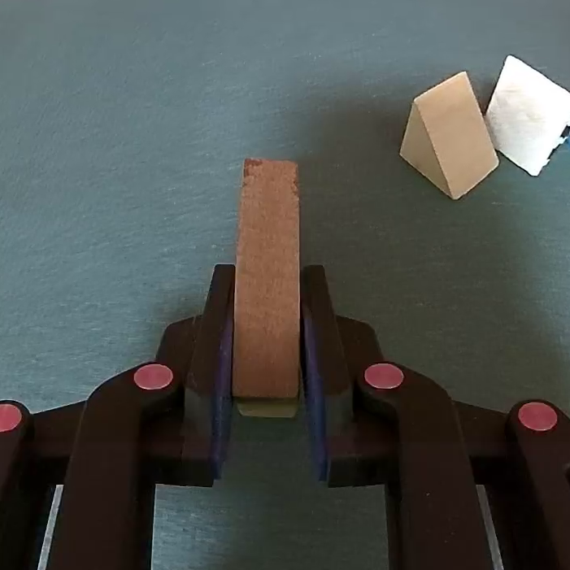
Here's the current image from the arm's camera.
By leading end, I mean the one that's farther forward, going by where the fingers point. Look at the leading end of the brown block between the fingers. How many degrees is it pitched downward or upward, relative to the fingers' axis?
Up by 39 degrees

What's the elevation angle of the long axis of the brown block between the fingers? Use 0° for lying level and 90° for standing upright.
8 degrees

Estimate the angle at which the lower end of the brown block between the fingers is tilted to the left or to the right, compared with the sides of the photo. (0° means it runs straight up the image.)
Left by 1 degree

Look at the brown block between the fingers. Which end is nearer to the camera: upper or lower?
Lower

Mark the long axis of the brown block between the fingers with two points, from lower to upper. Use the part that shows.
[264, 411] and [270, 159]

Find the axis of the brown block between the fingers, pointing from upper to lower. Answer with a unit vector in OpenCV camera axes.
[-0.01, 0.94, -0.34]

